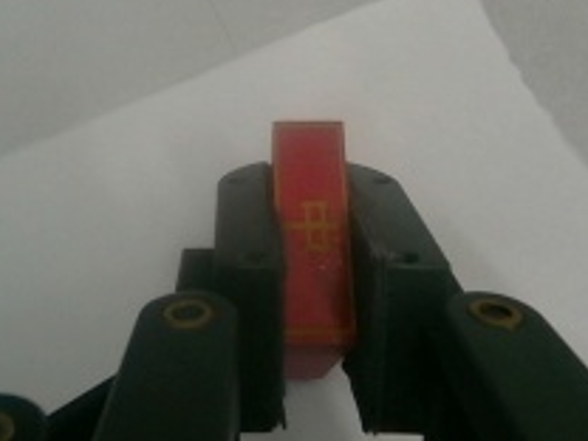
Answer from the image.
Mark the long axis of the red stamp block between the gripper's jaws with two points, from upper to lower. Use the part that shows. [310, 121] and [320, 377]
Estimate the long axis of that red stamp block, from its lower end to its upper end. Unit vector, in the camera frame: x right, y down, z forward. [-0.02, -0.91, 0.42]
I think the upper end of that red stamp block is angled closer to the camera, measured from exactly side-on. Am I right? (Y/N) N
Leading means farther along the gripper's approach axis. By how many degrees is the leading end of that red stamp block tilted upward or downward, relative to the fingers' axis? up by 44°
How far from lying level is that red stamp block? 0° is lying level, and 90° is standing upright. 6°
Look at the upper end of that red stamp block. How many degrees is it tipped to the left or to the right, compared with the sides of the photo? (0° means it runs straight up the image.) left by 2°
